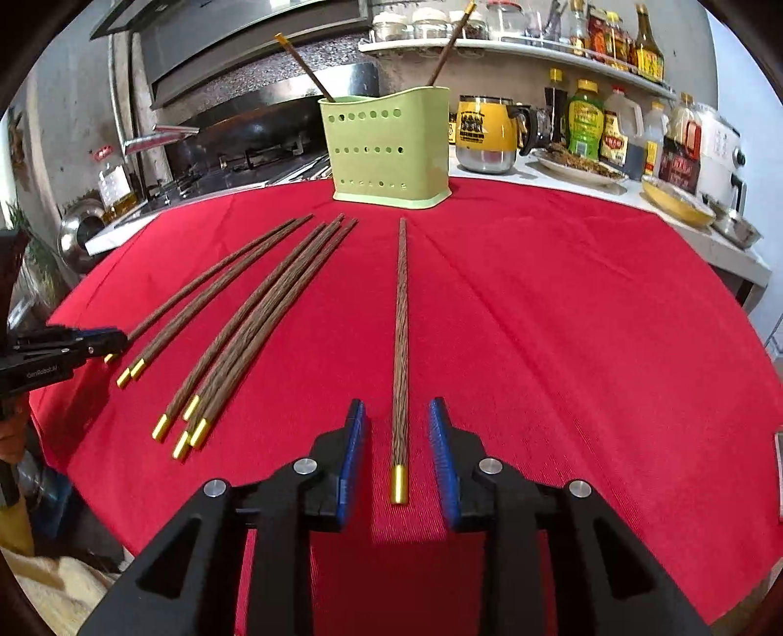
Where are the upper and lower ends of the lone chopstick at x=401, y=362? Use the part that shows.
x=402, y=218 and x=398, y=505
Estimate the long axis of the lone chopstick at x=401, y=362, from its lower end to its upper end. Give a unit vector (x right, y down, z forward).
[0.03, -0.67, 0.74]
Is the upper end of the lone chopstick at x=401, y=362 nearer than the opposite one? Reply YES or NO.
NO
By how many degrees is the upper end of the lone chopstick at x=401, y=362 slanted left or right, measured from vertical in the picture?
1° right
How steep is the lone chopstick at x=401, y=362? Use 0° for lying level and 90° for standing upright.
0°
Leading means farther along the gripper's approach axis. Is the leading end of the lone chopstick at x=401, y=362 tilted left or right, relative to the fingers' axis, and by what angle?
2° right
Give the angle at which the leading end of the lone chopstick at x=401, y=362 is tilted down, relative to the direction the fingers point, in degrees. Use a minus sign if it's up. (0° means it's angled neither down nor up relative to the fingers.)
-30
